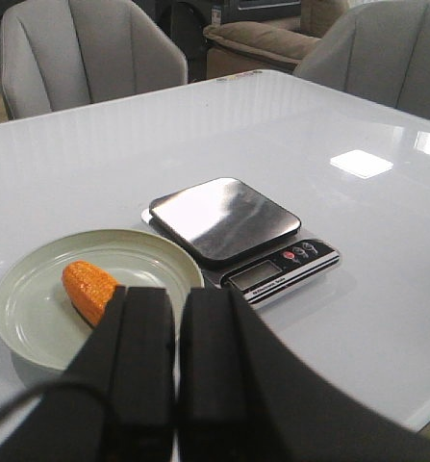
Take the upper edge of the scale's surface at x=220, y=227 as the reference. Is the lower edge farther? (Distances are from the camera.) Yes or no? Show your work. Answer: Normal (right, down, forward): [0.05, -0.82, -0.57]
Result: No
